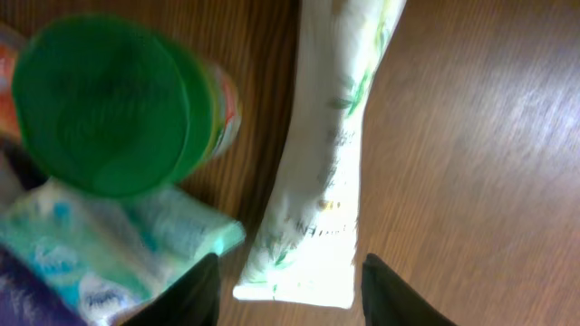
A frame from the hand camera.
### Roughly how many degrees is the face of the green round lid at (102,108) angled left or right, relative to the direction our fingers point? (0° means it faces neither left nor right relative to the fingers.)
2° left

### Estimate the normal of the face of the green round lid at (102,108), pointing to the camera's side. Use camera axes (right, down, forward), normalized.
x=-0.04, y=0.20, z=-0.98

